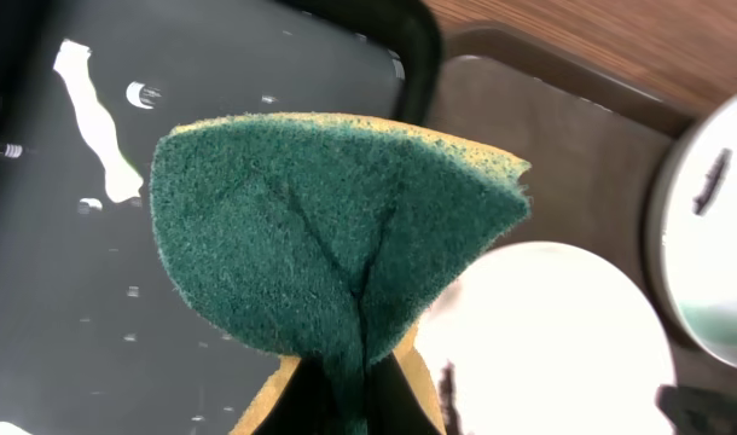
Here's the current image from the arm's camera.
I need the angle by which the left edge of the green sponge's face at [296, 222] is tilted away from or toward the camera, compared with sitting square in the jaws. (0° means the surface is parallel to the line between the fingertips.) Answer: away by 6°
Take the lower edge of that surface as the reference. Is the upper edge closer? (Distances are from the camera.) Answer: yes
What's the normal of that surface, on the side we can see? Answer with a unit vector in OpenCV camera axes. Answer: [-0.07, 0.13, -0.99]
